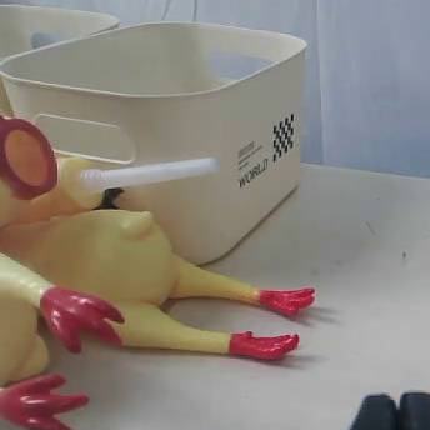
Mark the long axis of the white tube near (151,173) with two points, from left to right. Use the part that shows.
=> (80,183) and (218,165)
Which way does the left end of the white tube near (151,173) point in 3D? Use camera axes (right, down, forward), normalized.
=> (-0.95, 0.14, 0.29)
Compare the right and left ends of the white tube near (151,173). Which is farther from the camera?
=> The left end
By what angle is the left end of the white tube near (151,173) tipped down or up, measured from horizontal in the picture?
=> 7 degrees down
